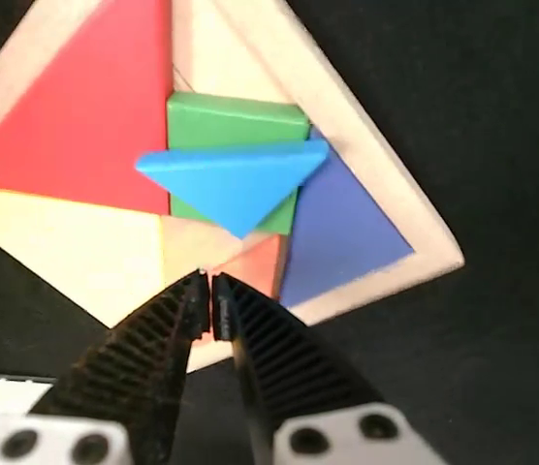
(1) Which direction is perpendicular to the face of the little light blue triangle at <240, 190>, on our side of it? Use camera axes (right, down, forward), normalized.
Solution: [-0.08, 0.66, -0.75]
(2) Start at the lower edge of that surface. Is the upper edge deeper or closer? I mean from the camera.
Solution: closer
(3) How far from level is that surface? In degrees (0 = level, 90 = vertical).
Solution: 3°
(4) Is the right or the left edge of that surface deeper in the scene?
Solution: left
